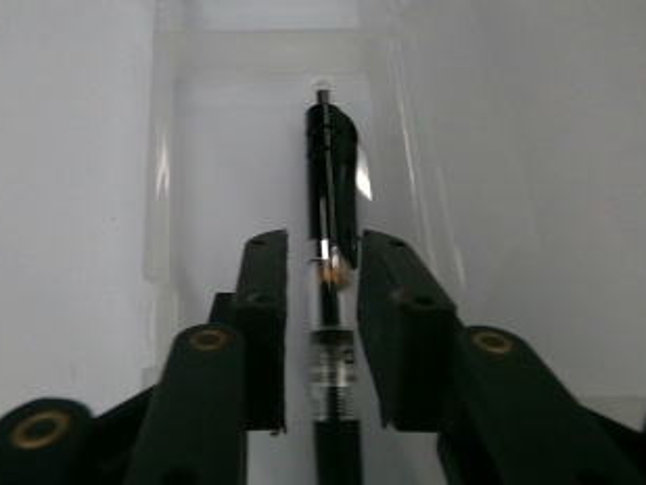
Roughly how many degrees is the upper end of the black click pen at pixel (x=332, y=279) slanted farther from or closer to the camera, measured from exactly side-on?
15 deg farther
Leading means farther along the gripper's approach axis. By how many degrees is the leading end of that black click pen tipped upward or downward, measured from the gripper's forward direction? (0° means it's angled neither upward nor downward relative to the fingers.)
54 deg up
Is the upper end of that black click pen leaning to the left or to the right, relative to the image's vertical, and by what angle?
0 deg
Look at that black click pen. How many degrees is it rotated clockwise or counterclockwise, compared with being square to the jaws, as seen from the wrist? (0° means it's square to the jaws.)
2 deg CW
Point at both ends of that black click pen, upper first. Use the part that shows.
(x=331, y=90) and (x=331, y=484)
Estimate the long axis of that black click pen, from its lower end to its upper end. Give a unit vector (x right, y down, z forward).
(0.01, -0.95, 0.30)
